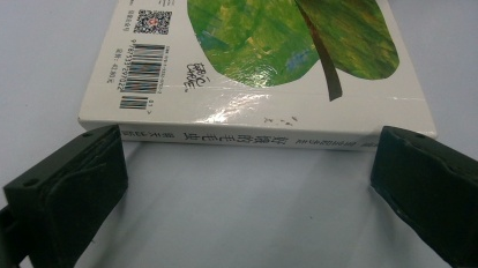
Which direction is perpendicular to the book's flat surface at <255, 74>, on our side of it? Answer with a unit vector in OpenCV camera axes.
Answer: [0.06, -0.41, -0.91]
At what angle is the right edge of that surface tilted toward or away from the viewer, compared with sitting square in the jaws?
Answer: away by 2°
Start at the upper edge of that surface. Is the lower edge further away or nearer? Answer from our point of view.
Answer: nearer
